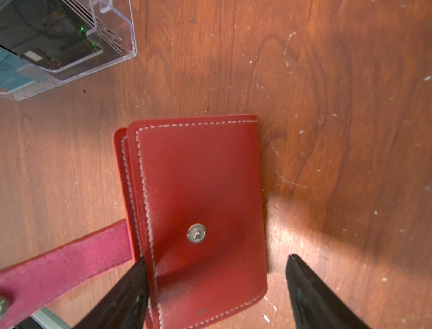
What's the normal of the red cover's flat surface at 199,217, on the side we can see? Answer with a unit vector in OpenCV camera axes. [0.37, 0.10, -0.93]
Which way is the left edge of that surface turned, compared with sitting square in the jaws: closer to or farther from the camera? Closer
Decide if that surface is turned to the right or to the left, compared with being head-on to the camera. Right
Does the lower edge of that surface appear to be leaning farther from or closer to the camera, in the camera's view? Farther
